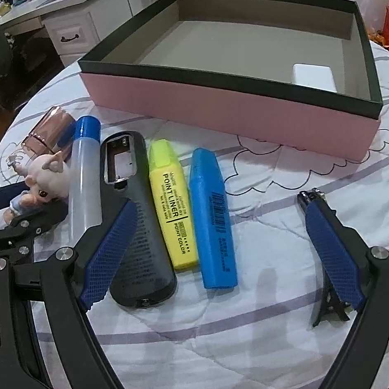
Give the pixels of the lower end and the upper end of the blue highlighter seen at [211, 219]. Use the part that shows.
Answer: [221, 289] and [203, 147]
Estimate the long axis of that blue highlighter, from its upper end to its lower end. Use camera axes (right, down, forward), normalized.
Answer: (0.07, 0.86, -0.50)
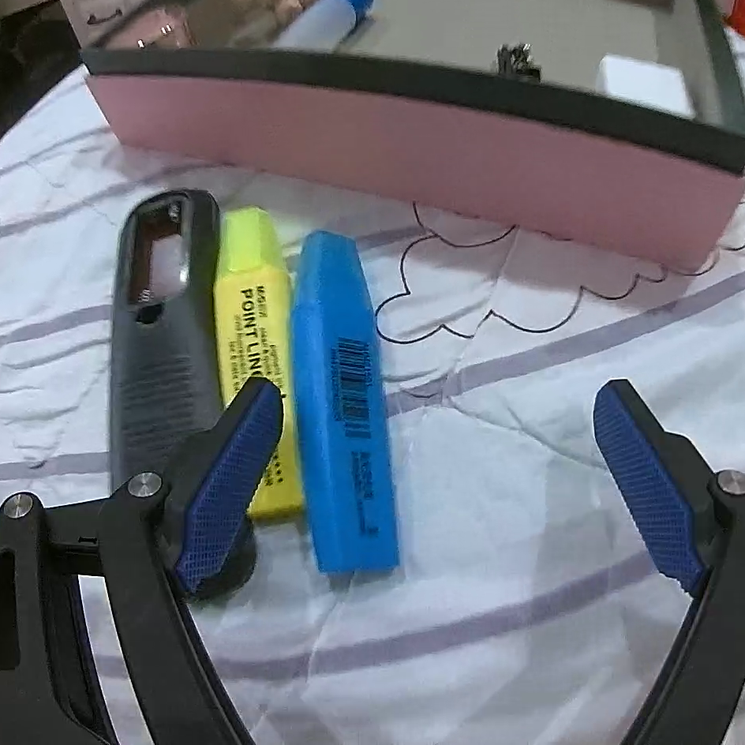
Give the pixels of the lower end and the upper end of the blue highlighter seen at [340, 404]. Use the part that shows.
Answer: [361, 575] and [327, 230]
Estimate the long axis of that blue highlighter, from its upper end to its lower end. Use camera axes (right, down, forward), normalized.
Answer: (0.11, 0.91, -0.39)
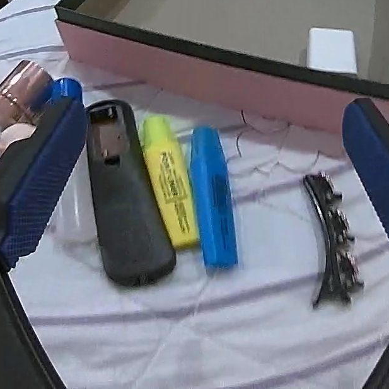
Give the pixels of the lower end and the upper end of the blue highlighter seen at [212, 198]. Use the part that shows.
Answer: [222, 268] and [202, 127]
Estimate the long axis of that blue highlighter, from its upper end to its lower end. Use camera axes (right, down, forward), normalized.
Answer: (0.09, 0.90, -0.44)
